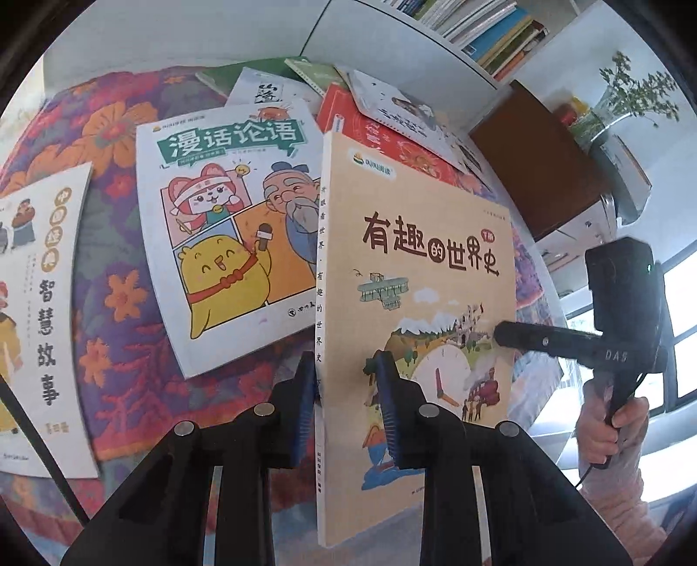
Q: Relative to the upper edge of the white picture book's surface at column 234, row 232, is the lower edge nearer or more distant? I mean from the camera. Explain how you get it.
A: Normal (right, down, forward): [0.42, -0.36, -0.83]
Result: nearer
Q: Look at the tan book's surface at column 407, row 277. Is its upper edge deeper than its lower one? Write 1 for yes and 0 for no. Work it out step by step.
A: Normal (right, down, forward): [0.46, -0.17, -0.87]
Result: 1
